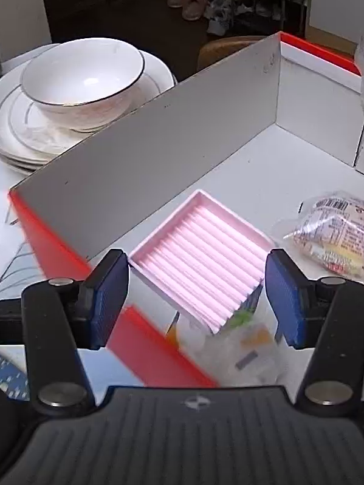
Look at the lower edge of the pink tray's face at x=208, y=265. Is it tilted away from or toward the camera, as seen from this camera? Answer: Toward
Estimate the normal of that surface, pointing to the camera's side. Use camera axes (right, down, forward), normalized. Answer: x=-0.09, y=-0.41, z=-0.91
